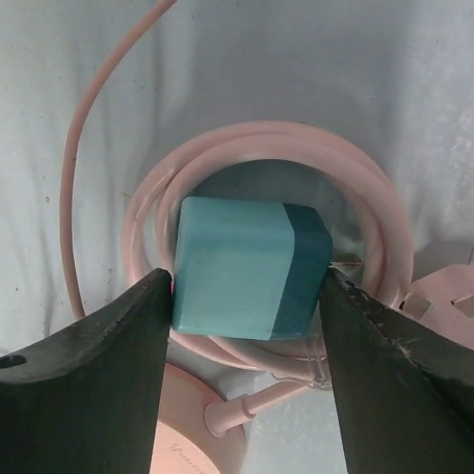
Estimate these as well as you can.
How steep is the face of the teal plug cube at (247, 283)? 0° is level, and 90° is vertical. 14°
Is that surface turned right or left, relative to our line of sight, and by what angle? Right by 2°
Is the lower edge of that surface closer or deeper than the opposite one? Deeper
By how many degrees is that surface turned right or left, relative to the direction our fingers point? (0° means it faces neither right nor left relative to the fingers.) Right by 2°
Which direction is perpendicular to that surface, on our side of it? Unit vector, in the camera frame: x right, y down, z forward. (0.01, 0.44, -0.90)
